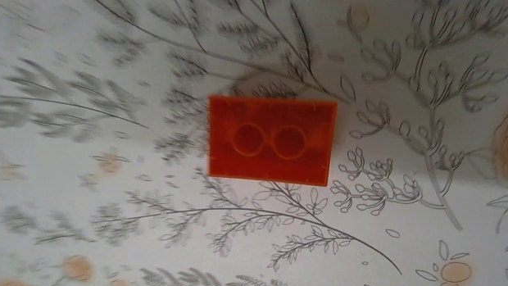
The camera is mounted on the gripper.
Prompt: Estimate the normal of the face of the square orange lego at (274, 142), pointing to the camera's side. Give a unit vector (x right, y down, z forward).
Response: x=-0.14, y=0.13, z=-0.98

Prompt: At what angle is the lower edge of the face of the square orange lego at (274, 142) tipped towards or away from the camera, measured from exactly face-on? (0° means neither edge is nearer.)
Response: Away by 7 degrees

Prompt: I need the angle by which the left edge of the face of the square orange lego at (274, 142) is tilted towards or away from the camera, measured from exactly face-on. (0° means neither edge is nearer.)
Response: Away by 4 degrees

